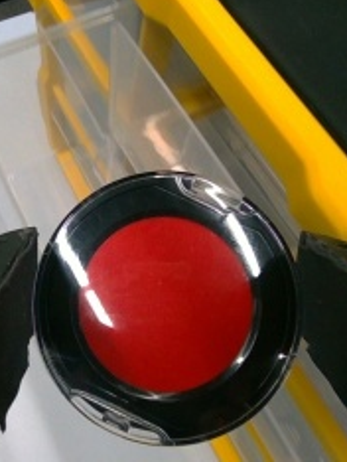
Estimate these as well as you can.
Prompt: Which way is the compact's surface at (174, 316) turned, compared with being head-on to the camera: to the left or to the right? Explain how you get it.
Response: Normal (right, down, forward): (0.16, -0.05, -0.99)
Result: To the right.

